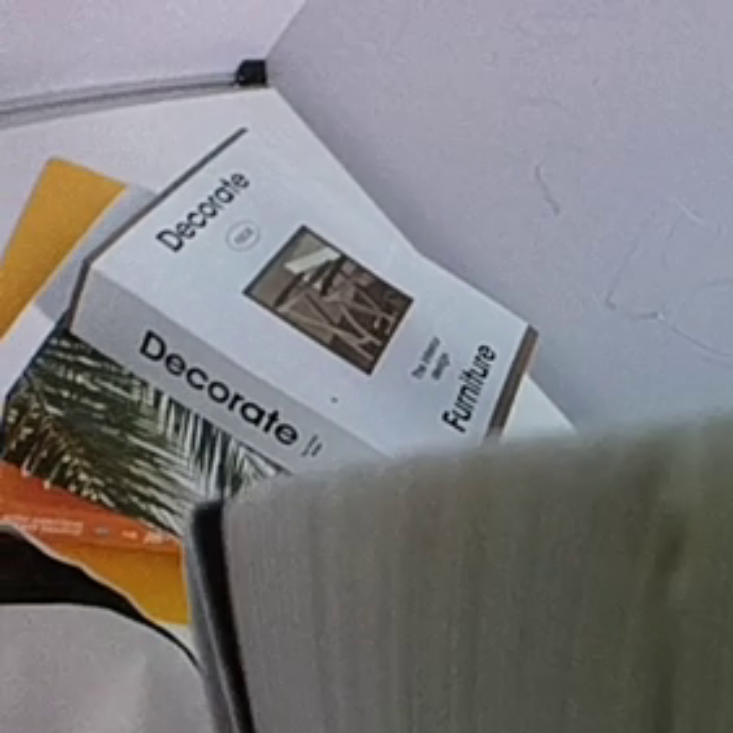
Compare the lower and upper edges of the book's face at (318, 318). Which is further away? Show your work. Normal (right, down, forward): x=0.44, y=-0.64, z=-0.64
Result: Upper.
